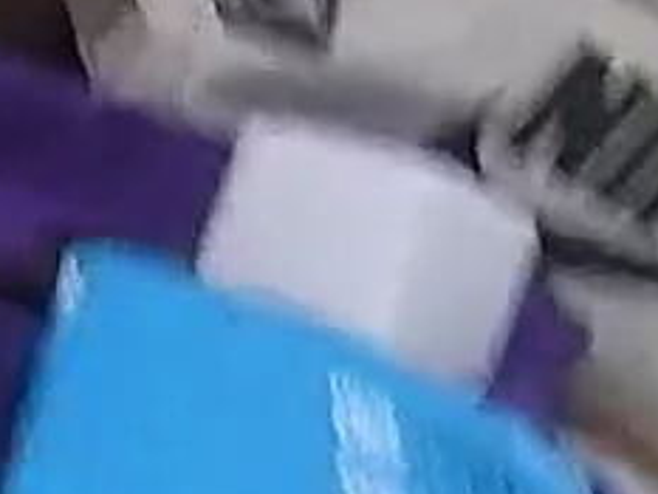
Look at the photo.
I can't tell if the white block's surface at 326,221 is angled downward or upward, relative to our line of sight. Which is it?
Up
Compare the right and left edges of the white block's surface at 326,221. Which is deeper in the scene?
Left
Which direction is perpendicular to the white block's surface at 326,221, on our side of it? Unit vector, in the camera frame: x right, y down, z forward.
x=-0.66, y=-0.43, z=-0.62
